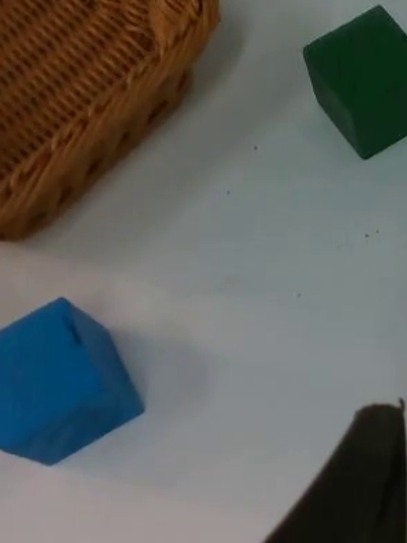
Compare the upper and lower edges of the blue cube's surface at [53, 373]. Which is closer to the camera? Lower
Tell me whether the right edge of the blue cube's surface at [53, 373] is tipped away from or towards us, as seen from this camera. Towards
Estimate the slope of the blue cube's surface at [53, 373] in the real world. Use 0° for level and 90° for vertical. 1°
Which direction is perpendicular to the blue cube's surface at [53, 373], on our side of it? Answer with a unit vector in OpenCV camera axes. x=-0.27, y=-0.39, z=-0.88
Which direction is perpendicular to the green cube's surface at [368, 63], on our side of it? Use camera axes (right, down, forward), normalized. x=-0.30, y=-0.37, z=-0.88
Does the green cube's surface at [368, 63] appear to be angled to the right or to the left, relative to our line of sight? Left
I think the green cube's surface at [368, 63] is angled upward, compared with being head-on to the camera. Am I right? Yes
